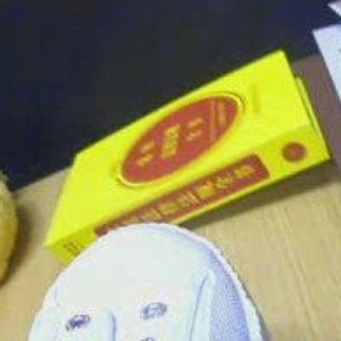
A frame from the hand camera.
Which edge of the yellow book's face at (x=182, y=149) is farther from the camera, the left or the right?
Left
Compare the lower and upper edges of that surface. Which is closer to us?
Lower
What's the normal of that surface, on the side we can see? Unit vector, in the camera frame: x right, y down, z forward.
(-0.55, -0.70, -0.45)
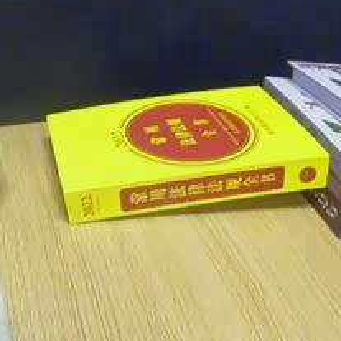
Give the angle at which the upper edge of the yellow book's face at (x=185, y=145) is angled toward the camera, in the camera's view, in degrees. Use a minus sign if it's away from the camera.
-57
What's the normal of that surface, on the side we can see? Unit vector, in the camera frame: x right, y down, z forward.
(-0.05, -0.81, -0.58)
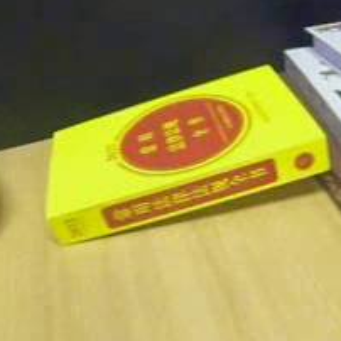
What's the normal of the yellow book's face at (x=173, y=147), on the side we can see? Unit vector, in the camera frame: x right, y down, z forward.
(-0.29, -0.75, -0.59)
